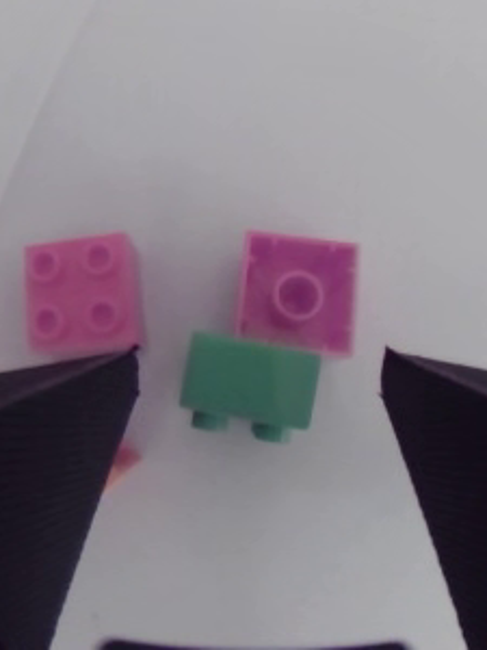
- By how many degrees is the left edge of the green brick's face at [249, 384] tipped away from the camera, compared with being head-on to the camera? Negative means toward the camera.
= -3
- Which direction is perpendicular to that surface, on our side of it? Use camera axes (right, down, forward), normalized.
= x=0.03, y=-0.10, z=-0.99
